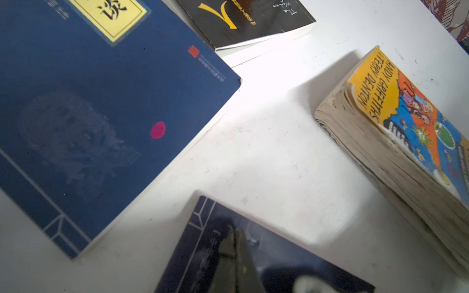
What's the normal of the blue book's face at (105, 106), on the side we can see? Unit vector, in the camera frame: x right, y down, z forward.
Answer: [0.21, -0.22, -0.95]
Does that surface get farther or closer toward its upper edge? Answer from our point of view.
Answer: Farther.
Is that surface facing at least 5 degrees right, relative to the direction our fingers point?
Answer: Yes.
